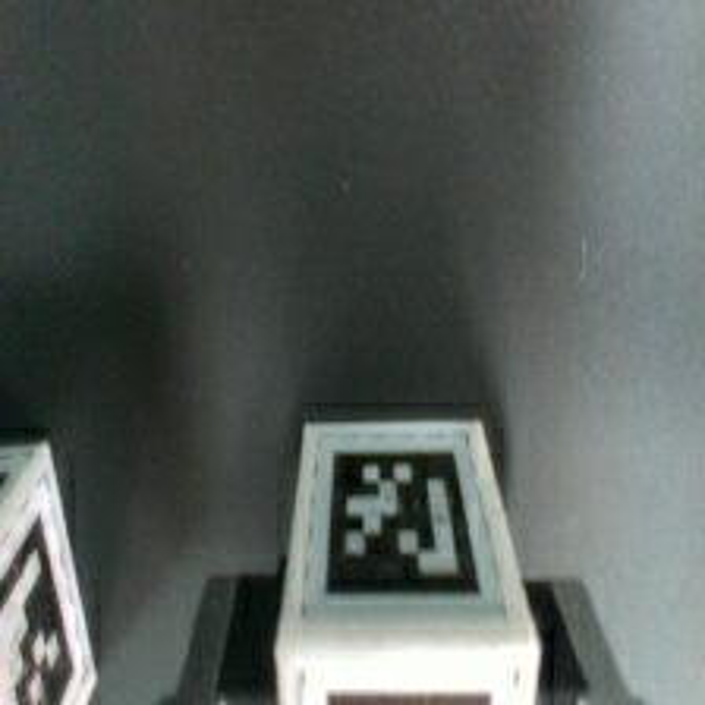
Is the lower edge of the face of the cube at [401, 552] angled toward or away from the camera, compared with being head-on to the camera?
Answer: toward
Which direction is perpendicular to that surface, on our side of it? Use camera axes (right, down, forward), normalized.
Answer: x=0.00, y=-0.88, z=-0.48
